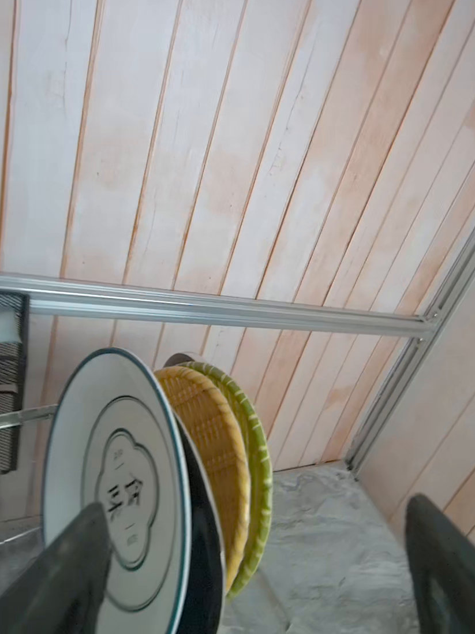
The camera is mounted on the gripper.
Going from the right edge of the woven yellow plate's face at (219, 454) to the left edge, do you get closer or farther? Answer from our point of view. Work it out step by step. Normal (right, down, forward): (-0.73, -0.17, -0.67)
Result: farther
